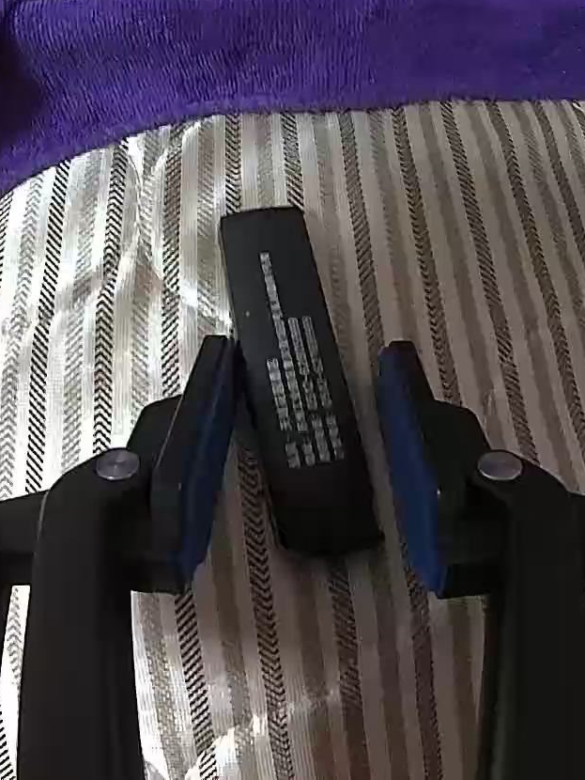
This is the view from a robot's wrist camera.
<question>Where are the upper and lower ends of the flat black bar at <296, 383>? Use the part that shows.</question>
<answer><259, 207> and <337, 557></answer>
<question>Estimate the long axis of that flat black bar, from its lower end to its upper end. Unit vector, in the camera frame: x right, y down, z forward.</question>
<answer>(-0.21, -0.96, 0.18)</answer>
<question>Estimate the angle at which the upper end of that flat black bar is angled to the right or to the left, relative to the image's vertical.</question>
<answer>to the left by 13 degrees</answer>
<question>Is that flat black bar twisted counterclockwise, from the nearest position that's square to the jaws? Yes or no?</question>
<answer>yes</answer>
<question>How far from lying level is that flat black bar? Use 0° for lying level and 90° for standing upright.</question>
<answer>0 degrees</answer>
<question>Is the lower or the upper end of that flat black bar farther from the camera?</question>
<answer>the upper end</answer>
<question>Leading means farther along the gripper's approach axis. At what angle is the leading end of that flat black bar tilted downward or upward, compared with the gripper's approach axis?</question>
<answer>upward by 46 degrees</answer>
